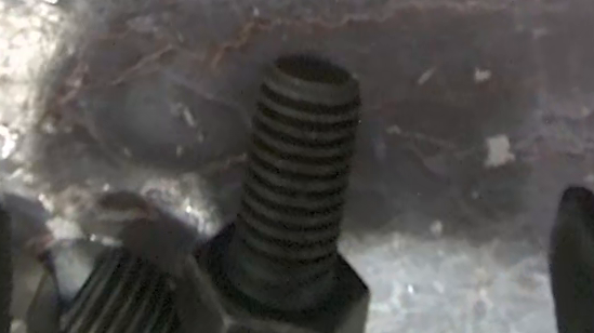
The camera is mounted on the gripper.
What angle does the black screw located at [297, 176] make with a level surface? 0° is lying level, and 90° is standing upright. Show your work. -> Ends: upper [319, 58]; lower [272, 309]
Axis, lower to upper (right, down, forward): (0.20, -0.88, -0.44)
Up: (-0.03, 0.58, -0.81)
Result: 9 deg
